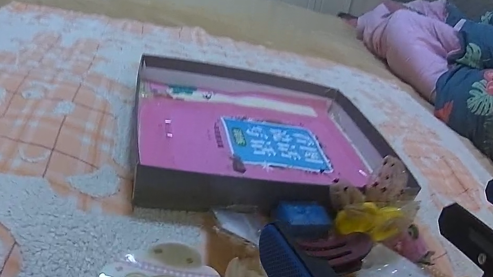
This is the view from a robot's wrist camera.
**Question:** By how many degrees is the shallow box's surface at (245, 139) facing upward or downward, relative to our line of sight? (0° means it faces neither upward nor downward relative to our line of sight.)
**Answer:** 58 degrees up.

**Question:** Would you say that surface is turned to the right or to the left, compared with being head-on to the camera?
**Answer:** Right.

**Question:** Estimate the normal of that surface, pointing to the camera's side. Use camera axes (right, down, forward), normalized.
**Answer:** x=0.30, y=-0.81, z=-0.50

